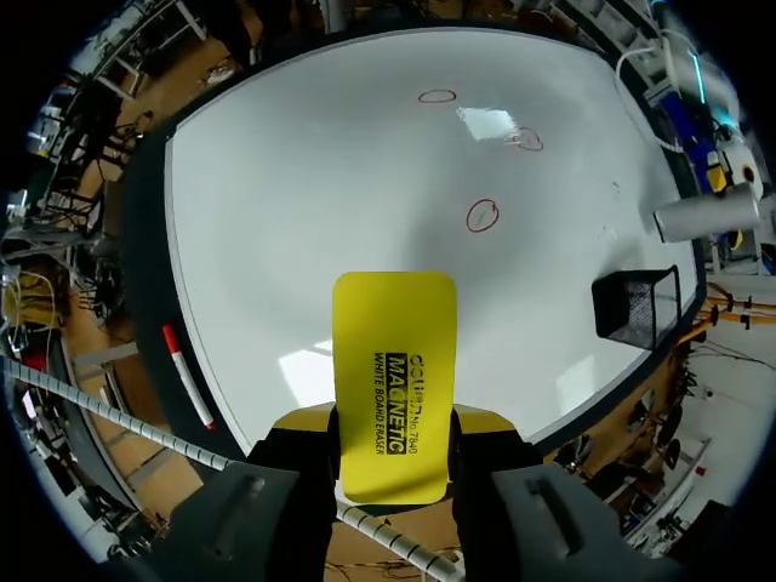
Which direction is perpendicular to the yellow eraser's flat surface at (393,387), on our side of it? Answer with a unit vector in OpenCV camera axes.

x=-0.04, y=-0.10, z=-0.99

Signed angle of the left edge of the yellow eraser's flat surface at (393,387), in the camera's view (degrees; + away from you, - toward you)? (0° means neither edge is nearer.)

1

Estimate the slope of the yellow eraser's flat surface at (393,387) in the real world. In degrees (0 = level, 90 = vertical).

8°

